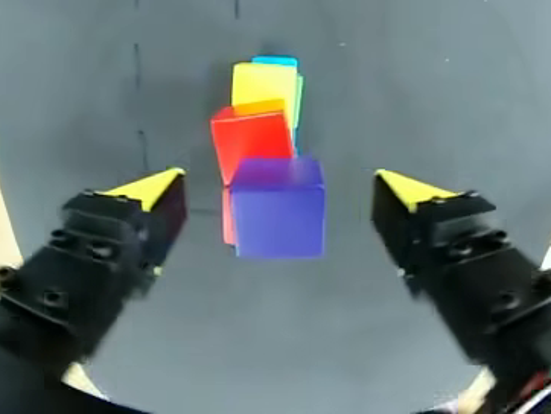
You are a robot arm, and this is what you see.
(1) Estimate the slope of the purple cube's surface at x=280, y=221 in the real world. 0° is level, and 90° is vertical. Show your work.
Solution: Normal (right, down, forward): x=-0.04, y=0.54, z=-0.84
Up: x=-0.02, y=0.47, z=-0.88
Result: 4 degrees
